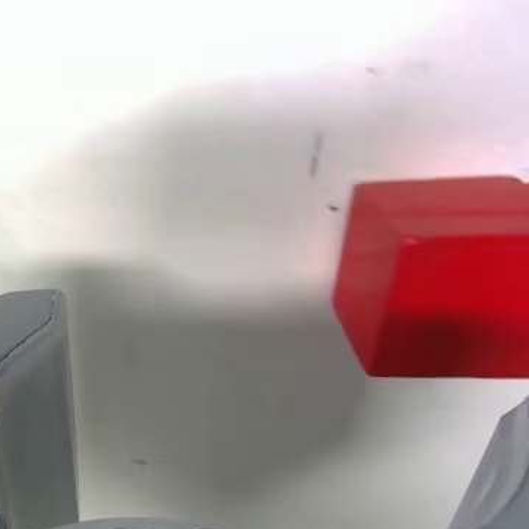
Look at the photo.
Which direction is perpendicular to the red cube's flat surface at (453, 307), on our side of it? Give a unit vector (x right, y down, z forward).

[0.14, 0.41, -0.90]

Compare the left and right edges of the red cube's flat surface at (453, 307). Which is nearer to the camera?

The left edge

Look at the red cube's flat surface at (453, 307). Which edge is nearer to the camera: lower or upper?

The upper edge

